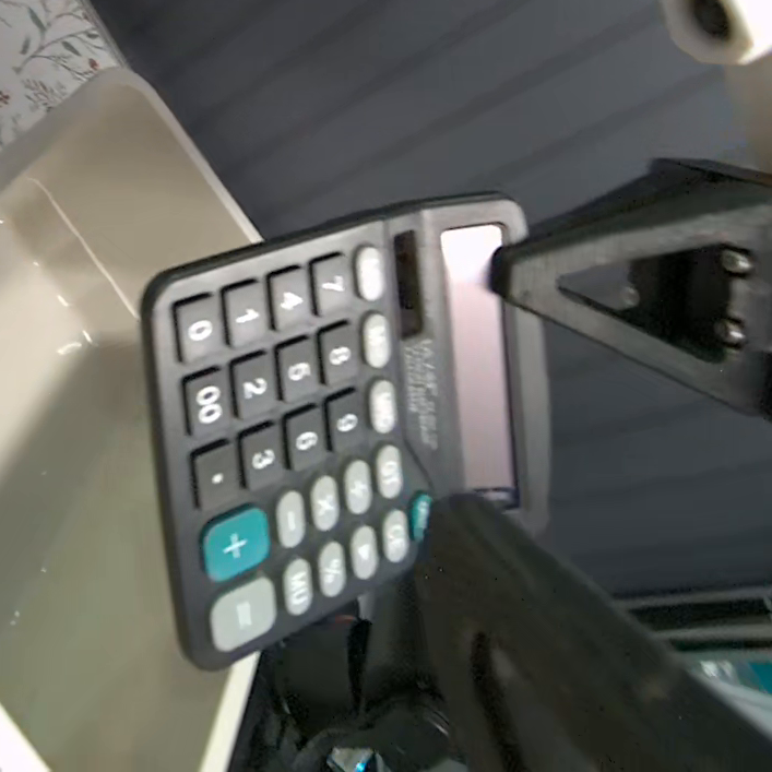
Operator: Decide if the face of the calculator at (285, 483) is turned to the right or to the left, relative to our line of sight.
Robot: Right
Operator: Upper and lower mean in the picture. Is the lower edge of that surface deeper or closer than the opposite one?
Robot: Deeper
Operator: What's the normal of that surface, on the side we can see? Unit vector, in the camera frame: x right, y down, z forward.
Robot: [0.66, 0.29, -0.69]
